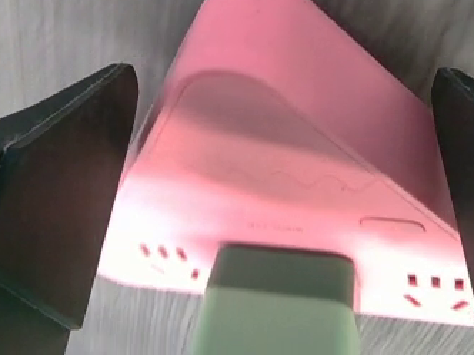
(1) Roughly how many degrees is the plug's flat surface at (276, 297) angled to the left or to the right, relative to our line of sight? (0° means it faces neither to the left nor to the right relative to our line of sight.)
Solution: left by 6 deg
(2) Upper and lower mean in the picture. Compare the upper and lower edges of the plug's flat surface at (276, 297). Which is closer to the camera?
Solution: lower
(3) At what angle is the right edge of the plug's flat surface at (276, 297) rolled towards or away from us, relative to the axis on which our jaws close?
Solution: towards by 4 deg
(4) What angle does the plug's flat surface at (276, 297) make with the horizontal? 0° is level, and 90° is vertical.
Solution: 74 deg
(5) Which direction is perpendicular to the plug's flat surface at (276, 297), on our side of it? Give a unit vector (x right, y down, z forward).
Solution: x=-0.15, y=-0.47, z=-0.87
